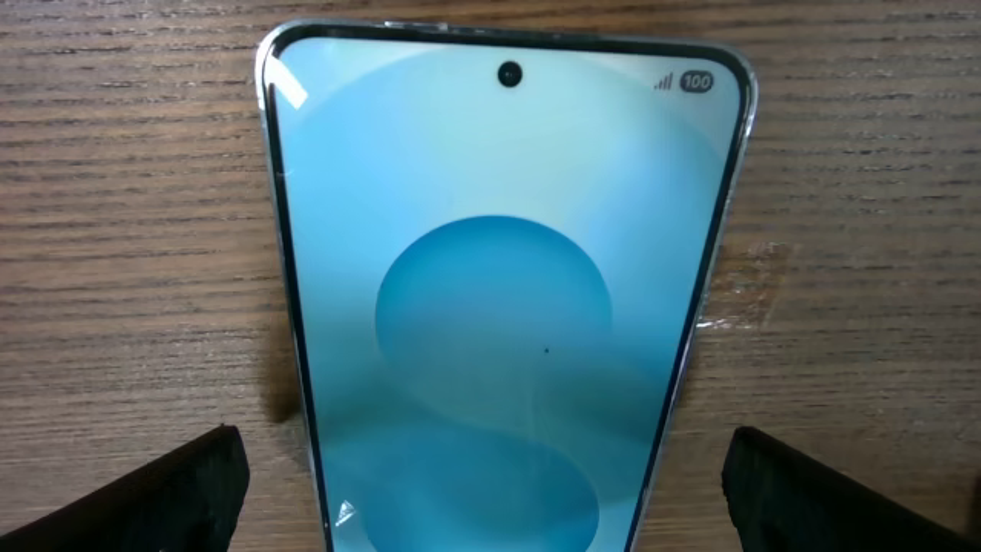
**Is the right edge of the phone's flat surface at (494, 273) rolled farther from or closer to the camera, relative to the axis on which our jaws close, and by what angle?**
1 deg farther

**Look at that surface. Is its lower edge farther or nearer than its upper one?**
farther

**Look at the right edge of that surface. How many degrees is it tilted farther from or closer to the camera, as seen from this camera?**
2 deg farther

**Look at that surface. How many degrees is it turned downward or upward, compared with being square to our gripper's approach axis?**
3 deg up

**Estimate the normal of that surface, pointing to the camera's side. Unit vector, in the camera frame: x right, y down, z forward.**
(0.02, 0.39, -0.92)

